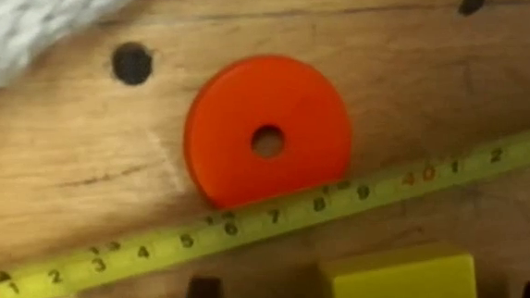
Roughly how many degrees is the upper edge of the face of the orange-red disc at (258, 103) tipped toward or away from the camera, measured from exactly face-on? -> toward by 2°
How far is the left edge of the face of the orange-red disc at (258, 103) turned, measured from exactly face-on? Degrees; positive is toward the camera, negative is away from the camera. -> 4
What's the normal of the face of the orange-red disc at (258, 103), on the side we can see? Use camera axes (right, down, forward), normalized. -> x=0.08, y=0.10, z=-0.99
